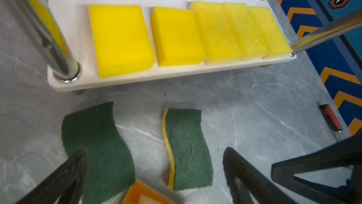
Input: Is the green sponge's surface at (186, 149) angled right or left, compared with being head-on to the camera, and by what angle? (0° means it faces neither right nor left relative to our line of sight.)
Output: Right by 28°
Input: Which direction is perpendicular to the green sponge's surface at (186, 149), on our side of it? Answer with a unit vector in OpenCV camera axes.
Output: x=0.44, y=-0.20, z=-0.87
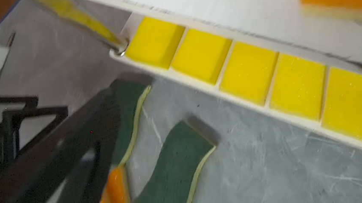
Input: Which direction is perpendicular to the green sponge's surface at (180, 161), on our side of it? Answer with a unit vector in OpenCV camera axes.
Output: x=-0.42, y=-0.22, z=-0.88
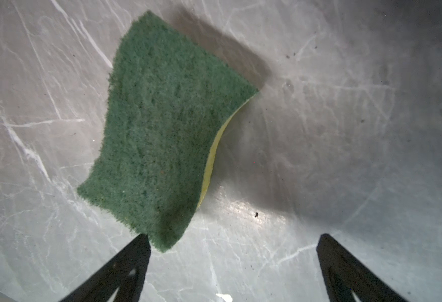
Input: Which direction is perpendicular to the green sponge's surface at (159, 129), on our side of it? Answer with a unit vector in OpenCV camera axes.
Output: x=-0.25, y=0.20, z=-0.95
